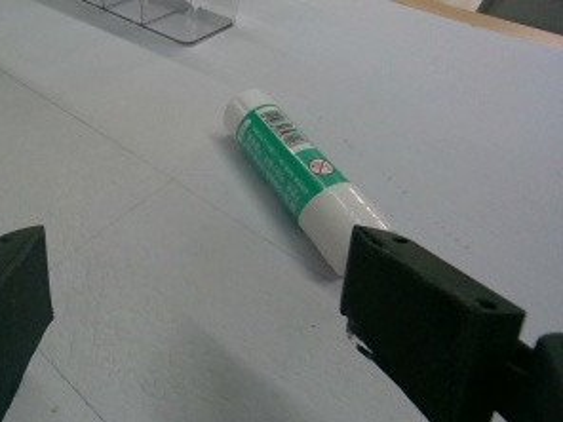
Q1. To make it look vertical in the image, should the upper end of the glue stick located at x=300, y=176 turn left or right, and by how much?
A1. Turn it right by 40 degrees

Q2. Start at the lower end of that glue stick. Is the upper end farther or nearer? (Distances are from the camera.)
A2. Farther

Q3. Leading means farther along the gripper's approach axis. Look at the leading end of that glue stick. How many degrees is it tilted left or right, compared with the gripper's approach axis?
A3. Left by 23 degrees

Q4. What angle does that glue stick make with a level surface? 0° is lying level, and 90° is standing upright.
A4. 1 degree

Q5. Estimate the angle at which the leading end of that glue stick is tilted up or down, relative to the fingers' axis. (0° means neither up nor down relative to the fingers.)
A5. Up by 33 degrees

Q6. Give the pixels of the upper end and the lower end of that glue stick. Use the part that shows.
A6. x=236, y=98 and x=368, y=258

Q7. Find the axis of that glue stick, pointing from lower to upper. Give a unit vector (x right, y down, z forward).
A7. [-0.50, -0.71, 0.50]

